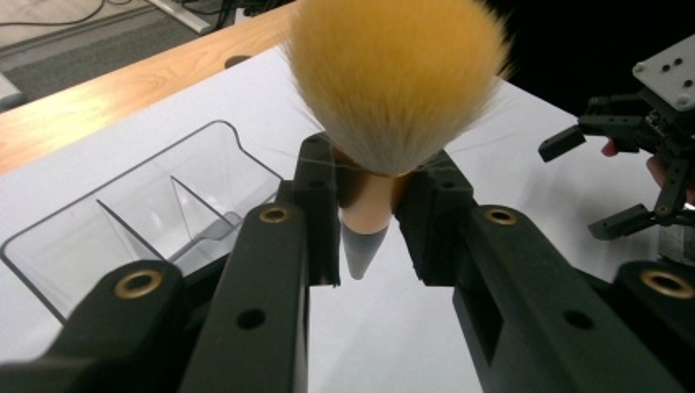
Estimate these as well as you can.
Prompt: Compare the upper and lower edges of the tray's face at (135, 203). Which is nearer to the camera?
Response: upper

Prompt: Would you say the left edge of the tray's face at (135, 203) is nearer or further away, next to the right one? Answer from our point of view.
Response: nearer

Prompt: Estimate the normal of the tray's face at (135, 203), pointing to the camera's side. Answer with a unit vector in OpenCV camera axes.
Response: x=0.81, y=0.52, z=-0.25

